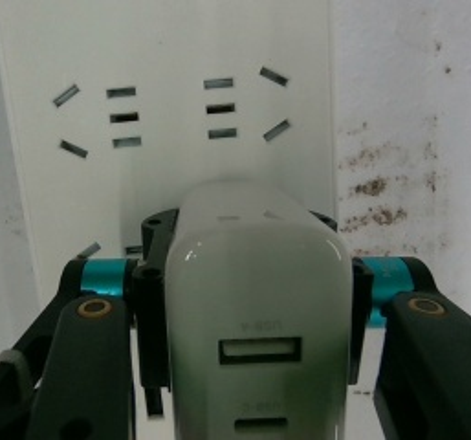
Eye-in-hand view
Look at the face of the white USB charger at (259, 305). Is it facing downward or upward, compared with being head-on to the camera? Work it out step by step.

Normal (right, down, forward): (0.13, 0.24, -0.96)
Result: downward

